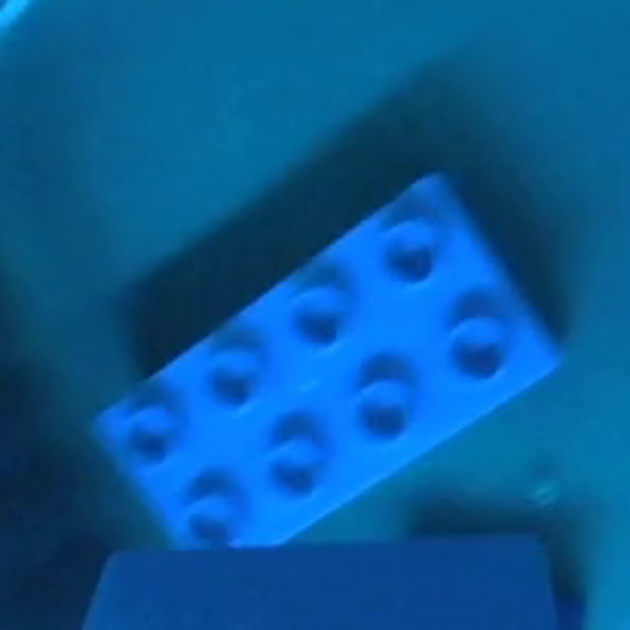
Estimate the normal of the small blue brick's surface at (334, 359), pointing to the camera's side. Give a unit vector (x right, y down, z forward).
x=-0.20, y=0.06, z=-0.98
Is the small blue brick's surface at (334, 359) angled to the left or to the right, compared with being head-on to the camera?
Left.
